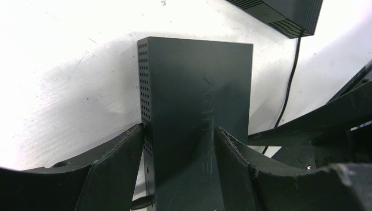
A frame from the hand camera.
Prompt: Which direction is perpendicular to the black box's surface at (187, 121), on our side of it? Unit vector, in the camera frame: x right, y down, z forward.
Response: x=0.49, y=0.16, z=-0.86

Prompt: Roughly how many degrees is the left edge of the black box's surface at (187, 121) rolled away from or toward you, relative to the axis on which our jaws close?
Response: Toward me by 30 degrees.

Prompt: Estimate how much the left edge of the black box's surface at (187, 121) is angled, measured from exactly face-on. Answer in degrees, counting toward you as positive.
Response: 31

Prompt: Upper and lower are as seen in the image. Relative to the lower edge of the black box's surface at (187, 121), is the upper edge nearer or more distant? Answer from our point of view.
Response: Nearer.

